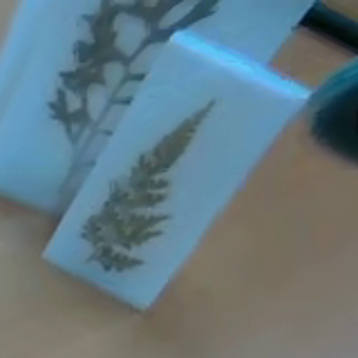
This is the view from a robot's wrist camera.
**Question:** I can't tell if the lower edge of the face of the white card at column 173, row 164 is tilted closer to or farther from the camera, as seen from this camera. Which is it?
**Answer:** Farther

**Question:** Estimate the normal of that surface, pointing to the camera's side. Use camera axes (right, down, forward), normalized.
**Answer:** x=-0.21, y=0.38, z=-0.90

